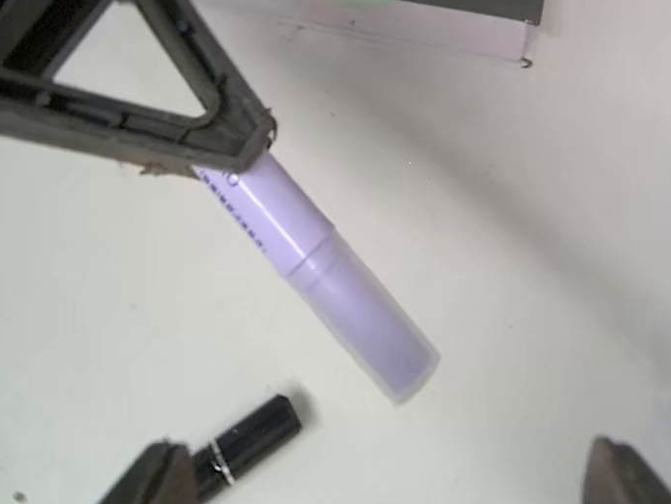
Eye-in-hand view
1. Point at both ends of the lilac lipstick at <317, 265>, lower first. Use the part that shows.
<421, 387> and <219, 148>
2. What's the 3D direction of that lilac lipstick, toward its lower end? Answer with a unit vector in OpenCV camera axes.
[0.68, 0.73, 0.09]
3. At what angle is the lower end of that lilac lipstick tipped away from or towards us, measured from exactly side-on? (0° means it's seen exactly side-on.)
Away by 5 degrees
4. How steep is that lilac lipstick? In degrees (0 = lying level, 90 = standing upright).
28 degrees
